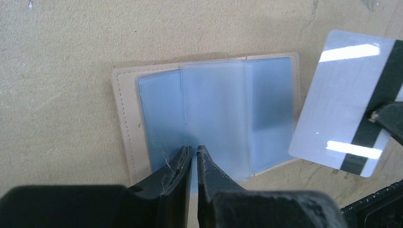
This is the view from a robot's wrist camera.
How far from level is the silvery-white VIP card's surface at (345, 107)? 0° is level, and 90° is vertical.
41 degrees
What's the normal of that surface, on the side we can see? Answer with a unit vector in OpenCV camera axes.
[-0.31, 0.19, -0.93]
